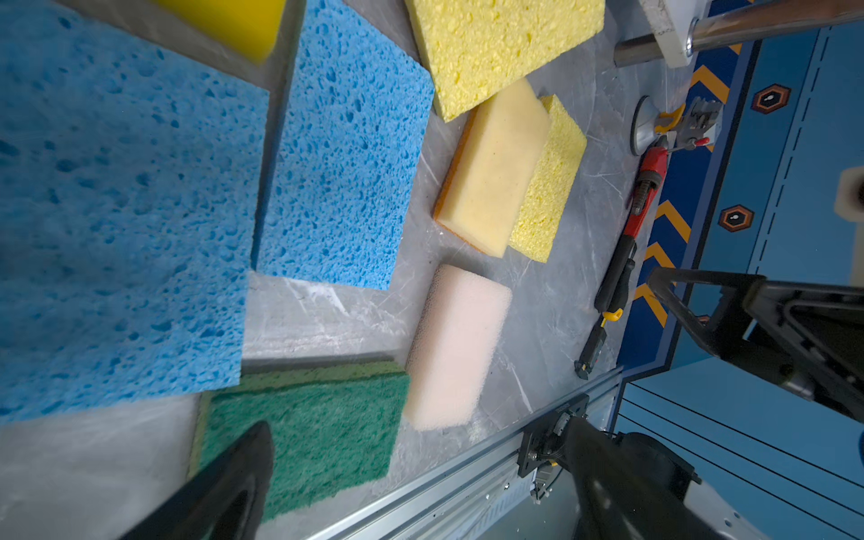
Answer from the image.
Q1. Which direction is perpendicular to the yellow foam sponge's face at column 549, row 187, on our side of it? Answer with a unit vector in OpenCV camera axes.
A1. [0.65, 0.24, -0.72]

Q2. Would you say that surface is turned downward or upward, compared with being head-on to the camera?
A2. down

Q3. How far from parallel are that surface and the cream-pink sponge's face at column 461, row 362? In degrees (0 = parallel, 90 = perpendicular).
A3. 3 degrees

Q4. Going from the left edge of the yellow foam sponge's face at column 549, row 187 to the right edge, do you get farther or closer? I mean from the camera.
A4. farther

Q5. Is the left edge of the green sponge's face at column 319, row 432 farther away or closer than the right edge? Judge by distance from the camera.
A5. closer

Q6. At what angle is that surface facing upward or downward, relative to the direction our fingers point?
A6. up by 11 degrees

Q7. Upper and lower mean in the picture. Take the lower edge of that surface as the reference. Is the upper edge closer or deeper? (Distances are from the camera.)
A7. closer

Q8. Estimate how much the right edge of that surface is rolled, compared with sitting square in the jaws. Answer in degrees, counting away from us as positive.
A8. 40

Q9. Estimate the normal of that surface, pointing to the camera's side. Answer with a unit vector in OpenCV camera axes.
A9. [0.68, 0.22, -0.70]

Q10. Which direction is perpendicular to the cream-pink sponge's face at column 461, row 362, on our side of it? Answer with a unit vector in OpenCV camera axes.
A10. [0.64, 0.20, -0.74]

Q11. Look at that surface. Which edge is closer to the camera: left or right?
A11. left

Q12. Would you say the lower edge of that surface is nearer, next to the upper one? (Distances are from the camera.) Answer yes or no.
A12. no

